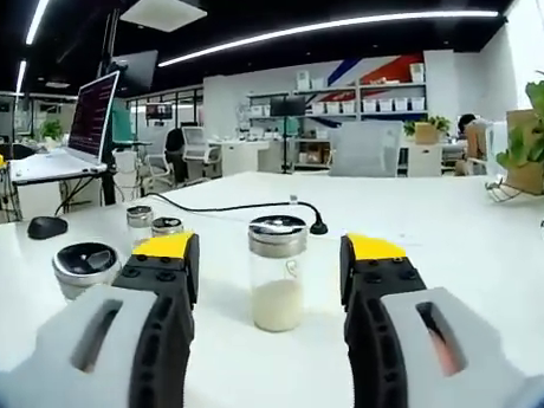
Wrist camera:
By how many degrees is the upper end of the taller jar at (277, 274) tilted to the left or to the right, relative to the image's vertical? left by 1°
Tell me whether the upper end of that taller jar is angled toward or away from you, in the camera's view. toward
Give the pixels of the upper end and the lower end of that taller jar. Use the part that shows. (276, 215) and (277, 331)
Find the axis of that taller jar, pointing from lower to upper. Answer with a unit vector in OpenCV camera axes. [-0.02, -0.95, -0.31]
